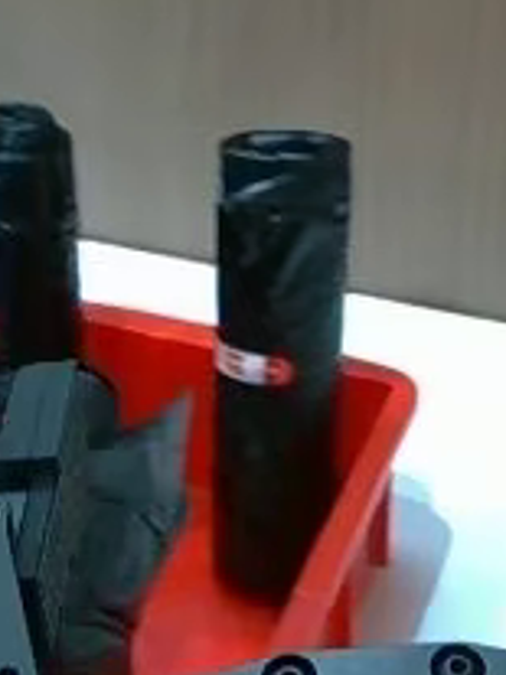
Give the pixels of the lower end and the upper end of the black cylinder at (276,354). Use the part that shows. (265,598) and (286,131)
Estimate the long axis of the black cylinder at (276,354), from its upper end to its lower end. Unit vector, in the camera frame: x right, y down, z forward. [-0.03, 0.90, 0.44]
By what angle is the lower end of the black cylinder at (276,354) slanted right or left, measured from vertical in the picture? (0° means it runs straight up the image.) Left by 3 degrees
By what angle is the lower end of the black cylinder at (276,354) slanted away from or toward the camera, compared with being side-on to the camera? Away from the camera by 27 degrees
